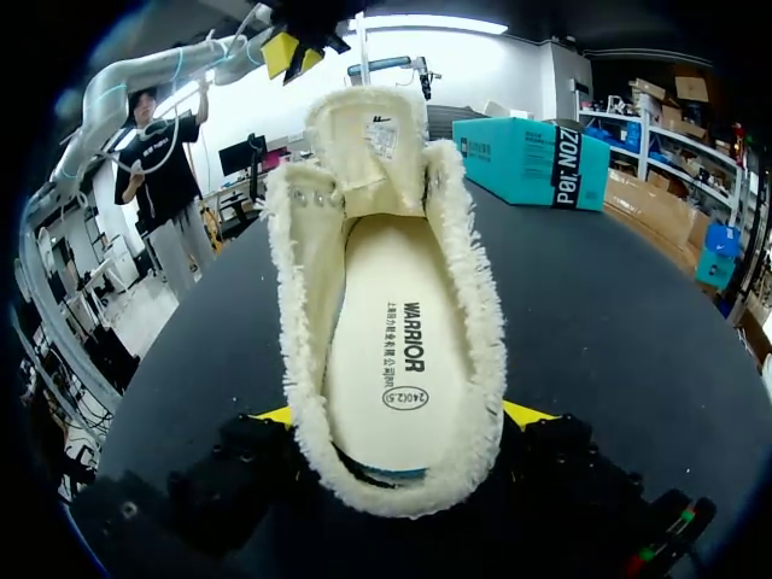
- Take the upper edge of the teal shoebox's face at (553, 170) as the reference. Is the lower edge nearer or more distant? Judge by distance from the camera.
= More distant.
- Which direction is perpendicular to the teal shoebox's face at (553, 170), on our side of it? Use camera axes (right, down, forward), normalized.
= (0.05, 0.58, -0.82)
